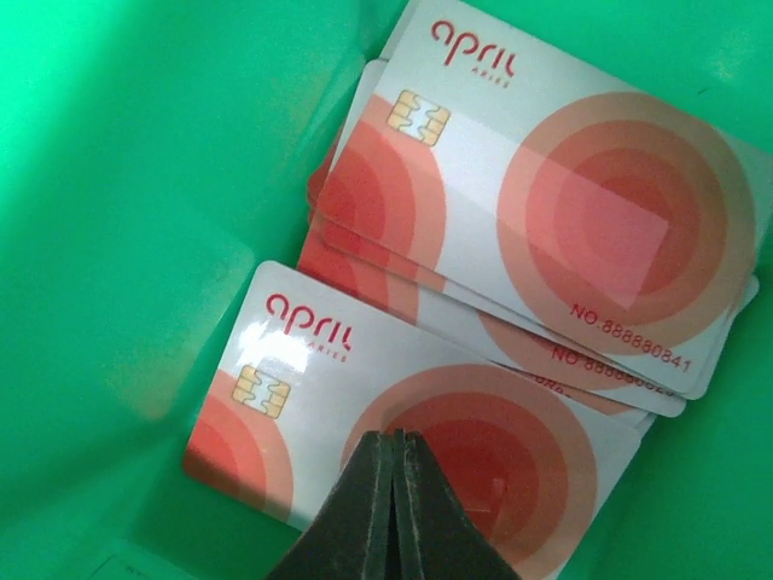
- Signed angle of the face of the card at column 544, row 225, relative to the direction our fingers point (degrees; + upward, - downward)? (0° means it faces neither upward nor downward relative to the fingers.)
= 25
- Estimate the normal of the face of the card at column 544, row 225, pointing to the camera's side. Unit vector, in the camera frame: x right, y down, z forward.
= x=-0.02, y=0.01, z=-1.00
